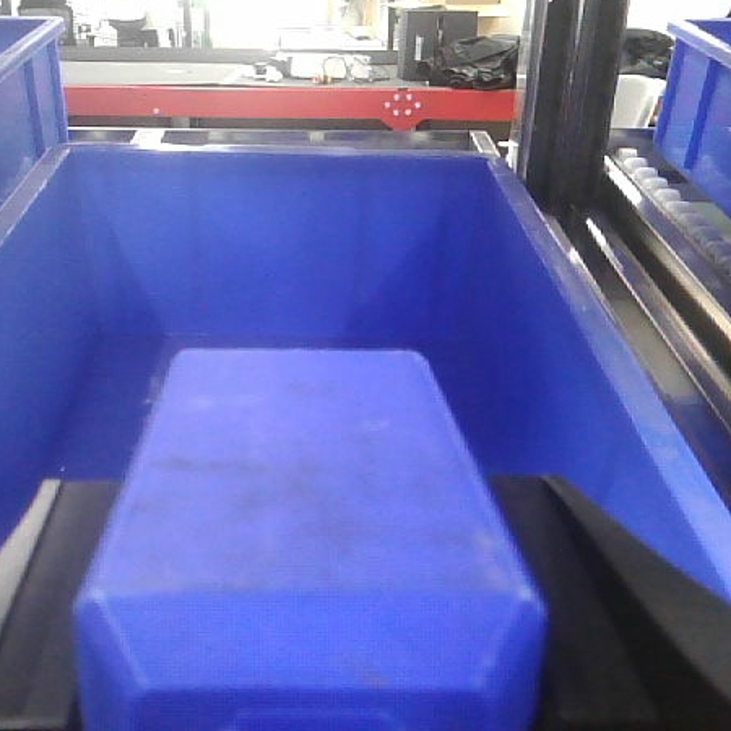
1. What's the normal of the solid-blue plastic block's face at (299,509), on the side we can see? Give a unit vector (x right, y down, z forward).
x=0.05, y=-0.89, z=-0.45
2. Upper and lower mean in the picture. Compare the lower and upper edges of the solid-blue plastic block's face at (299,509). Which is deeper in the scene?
upper
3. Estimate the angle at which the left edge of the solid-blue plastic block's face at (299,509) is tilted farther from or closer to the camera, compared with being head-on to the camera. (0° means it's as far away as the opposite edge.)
2 degrees closer
